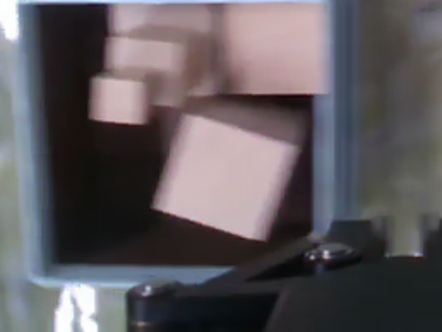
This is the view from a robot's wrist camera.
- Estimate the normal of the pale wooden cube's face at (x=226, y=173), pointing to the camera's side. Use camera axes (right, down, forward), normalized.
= x=-0.30, y=0.37, z=-0.88
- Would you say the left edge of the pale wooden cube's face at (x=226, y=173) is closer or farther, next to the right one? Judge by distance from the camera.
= farther
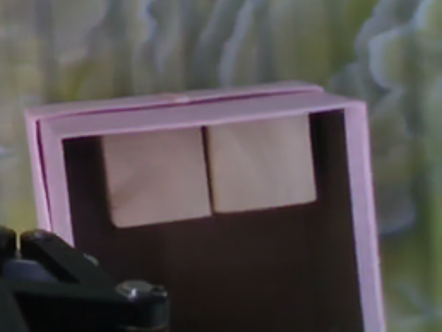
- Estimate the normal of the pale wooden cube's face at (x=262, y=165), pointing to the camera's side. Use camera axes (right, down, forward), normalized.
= x=0.40, y=0.30, z=-0.87
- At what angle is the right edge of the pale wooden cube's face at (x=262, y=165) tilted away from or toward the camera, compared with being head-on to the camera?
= 27 degrees away from the camera
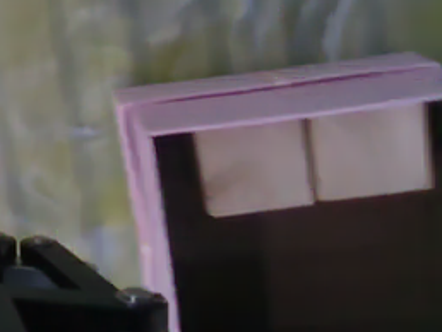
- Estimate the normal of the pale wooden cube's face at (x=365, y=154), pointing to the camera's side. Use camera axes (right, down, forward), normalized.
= x=0.11, y=0.47, z=-0.88
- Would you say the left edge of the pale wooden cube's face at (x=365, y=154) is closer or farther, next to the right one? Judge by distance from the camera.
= closer
